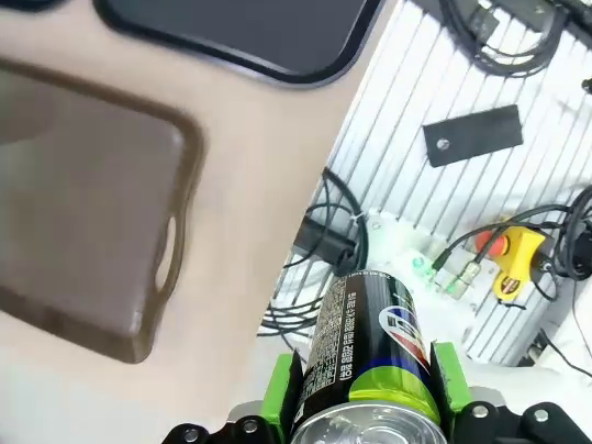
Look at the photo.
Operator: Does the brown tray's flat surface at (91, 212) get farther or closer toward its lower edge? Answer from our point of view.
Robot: Farther.
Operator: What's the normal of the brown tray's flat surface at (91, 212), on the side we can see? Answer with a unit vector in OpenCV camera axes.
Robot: [0.05, 0.33, -0.94]
